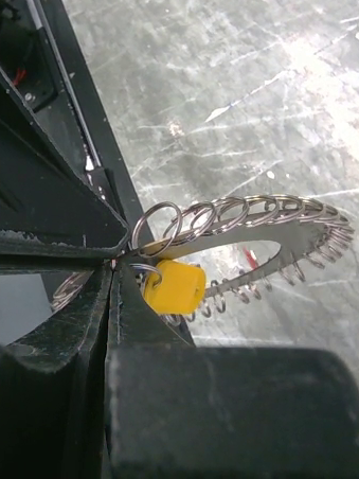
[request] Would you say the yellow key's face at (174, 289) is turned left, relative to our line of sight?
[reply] no
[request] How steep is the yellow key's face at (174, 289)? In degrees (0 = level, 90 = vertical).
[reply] 59 degrees
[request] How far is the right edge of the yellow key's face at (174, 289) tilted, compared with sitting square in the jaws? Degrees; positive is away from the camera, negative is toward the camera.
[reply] 28
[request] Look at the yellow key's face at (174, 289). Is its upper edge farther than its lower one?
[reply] no
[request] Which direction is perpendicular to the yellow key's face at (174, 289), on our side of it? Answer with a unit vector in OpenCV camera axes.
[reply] [0.56, 0.13, -0.82]
